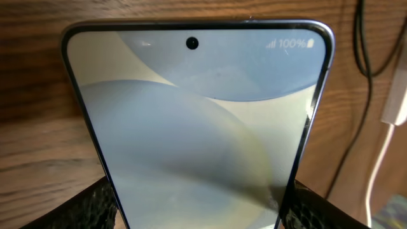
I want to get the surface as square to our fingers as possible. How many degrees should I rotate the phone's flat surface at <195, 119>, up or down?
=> Turn it 1 degree up.
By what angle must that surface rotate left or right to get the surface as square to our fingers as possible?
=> Turn it 1 degree left.
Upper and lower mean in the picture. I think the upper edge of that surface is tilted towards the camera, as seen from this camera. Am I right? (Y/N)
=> Y
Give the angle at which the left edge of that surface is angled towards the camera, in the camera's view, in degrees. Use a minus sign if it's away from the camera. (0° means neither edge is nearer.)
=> -2
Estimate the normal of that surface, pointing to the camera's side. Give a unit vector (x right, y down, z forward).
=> x=0.01, y=0.46, z=-0.89
